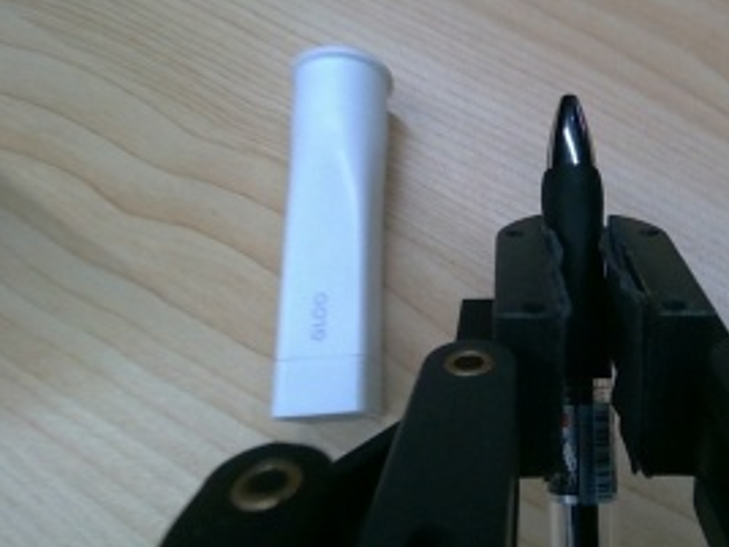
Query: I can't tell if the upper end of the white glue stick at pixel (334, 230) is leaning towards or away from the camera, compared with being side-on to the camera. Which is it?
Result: away
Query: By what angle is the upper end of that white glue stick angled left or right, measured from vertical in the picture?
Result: right by 3°
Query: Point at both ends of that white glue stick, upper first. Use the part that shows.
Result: (343, 47) and (325, 416)
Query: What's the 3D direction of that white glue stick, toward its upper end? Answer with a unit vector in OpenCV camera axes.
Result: (0.02, -0.96, 0.29)
